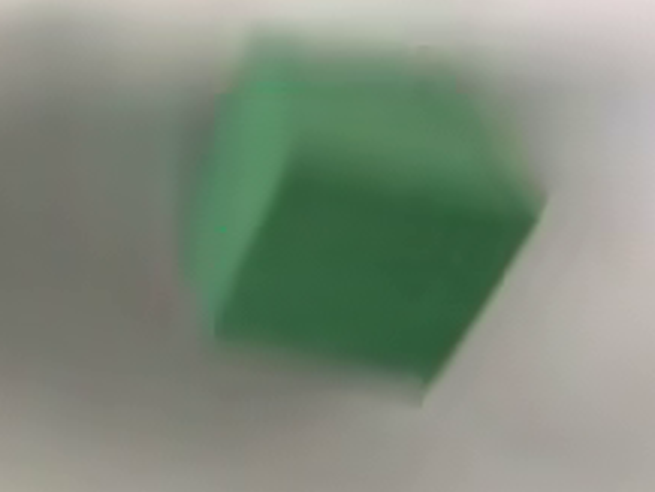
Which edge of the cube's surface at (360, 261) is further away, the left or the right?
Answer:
Right
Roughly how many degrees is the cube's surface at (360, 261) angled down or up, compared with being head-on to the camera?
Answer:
36 degrees down
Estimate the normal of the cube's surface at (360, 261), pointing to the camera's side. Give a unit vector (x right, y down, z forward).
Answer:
[0.17, 0.56, -0.81]
